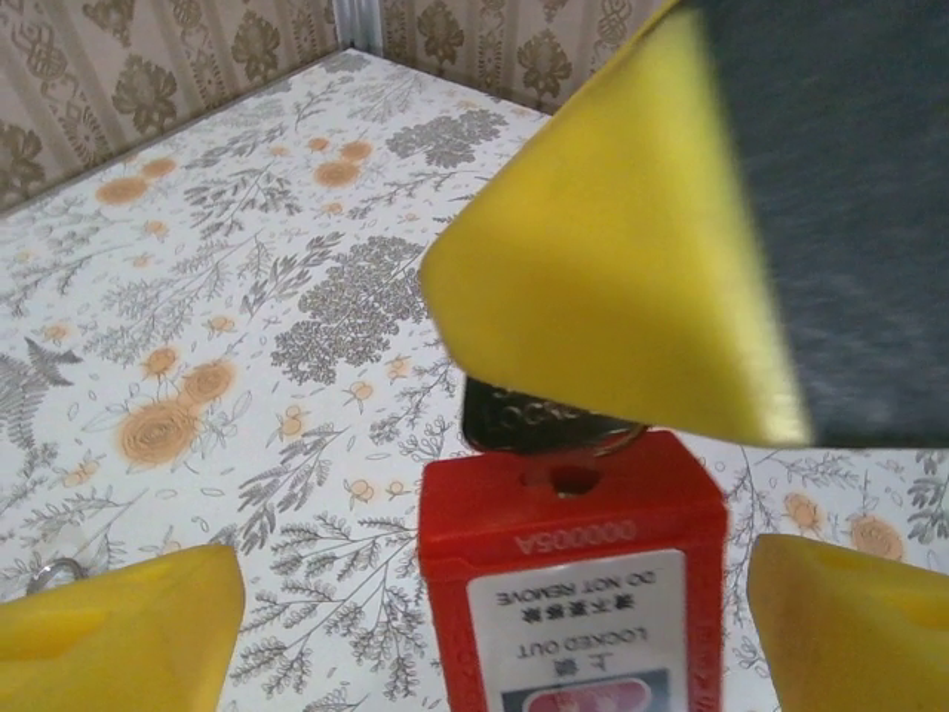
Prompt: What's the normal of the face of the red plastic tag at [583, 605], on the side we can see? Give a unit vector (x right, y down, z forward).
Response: x=0.02, y=0.33, z=-0.94

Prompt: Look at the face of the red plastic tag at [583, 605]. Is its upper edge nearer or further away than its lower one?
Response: nearer

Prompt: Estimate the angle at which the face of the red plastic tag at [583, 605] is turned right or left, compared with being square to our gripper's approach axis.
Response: right by 2°

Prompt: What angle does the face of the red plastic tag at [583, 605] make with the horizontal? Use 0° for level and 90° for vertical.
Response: 60°

